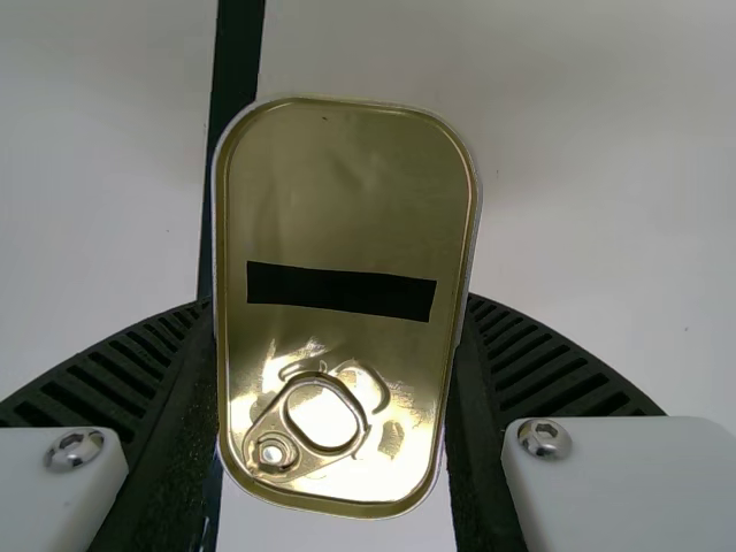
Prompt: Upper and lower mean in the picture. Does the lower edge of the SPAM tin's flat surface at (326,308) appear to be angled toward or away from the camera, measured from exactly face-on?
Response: away

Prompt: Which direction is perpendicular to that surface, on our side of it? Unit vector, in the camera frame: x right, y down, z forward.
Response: x=-0.06, y=0.18, z=-0.98

